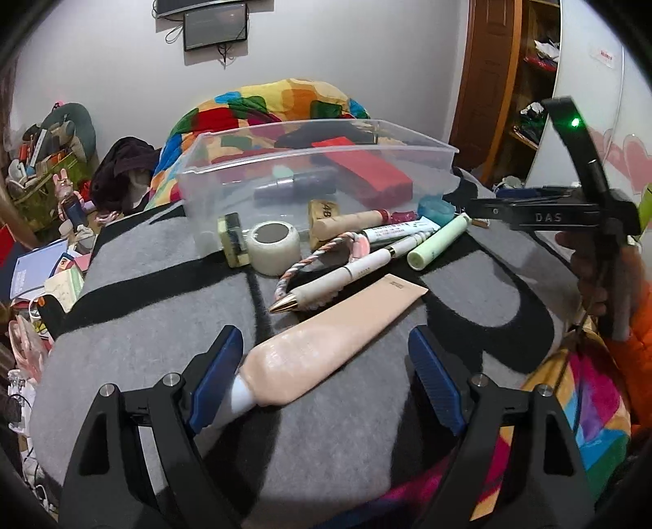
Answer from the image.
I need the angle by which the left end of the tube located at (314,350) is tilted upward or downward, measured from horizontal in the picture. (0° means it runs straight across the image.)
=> 35 degrees down
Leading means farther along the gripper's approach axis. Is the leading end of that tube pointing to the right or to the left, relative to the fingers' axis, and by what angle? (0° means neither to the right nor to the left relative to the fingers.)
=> 52 degrees right
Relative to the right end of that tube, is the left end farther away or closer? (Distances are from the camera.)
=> Closer
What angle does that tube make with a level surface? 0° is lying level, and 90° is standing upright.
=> 0 degrees
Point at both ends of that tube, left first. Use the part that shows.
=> (207,417) and (415,273)
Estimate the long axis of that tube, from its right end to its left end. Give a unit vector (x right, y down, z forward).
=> (-0.76, 0.42, -0.50)
